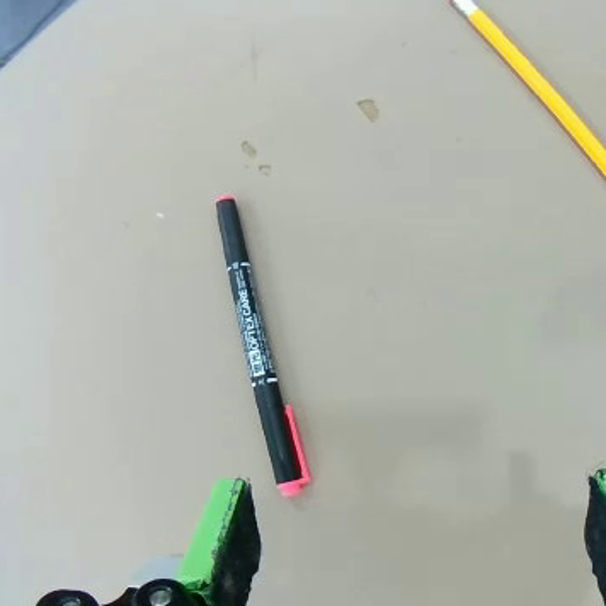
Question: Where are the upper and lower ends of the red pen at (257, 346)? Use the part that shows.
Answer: (222, 197) and (297, 493)

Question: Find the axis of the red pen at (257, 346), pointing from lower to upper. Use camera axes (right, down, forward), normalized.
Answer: (-0.25, -0.94, 0.23)

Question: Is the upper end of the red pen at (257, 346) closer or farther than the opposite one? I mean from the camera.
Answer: farther

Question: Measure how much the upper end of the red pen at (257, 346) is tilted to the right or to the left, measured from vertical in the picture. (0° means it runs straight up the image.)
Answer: left by 14°

